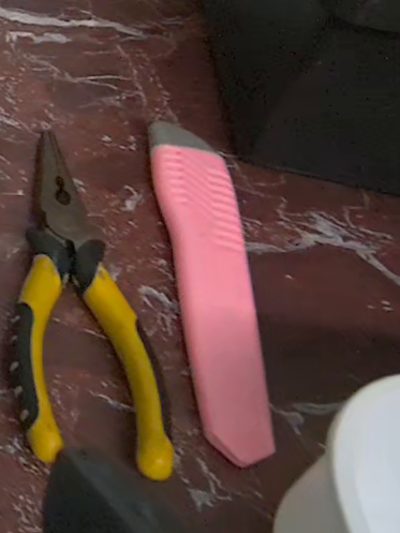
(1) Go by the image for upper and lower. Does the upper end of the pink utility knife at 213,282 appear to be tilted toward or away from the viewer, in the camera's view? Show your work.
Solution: Ends: upper 185,119; lower 244,466
Axis, lower to upper (right, down, forward): [-0.07, -0.85, 0.53]
Result: Away
